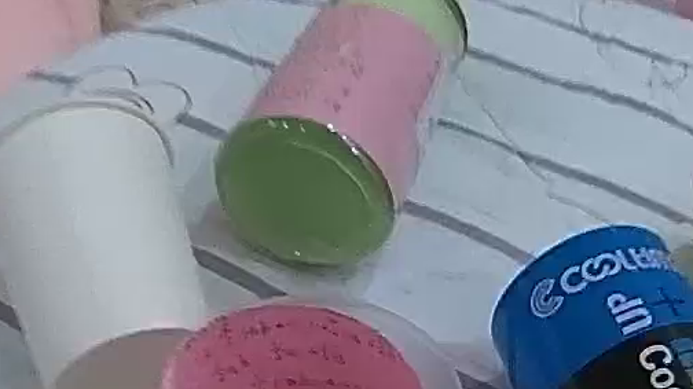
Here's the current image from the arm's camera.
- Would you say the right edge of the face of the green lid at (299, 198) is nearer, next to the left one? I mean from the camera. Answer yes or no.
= Yes
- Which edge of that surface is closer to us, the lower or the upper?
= The upper edge
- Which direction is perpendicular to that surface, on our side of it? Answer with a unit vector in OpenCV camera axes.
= [-0.29, 0.55, -0.79]
